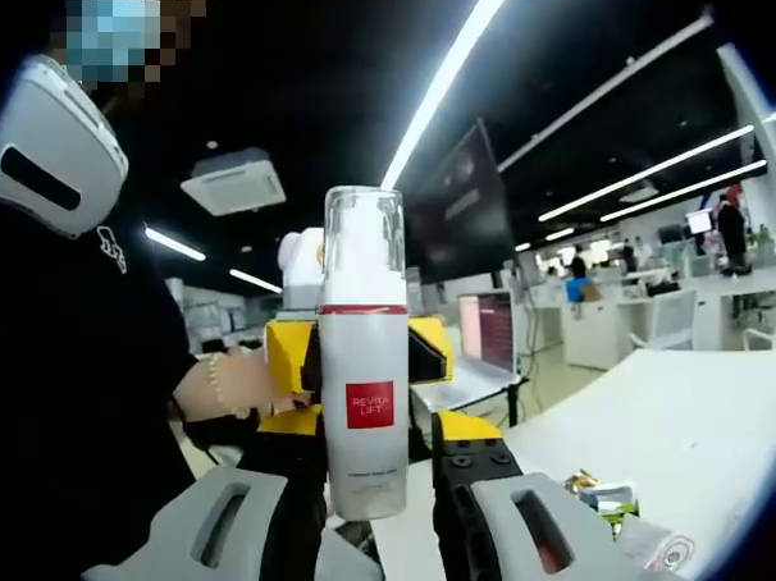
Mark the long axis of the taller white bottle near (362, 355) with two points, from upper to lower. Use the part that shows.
(363, 187) and (367, 520)
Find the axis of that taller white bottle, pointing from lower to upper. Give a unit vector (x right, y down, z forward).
[0.00, -1.00, 0.05]
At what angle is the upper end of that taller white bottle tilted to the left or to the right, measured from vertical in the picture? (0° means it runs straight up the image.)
Left by 1 degree.
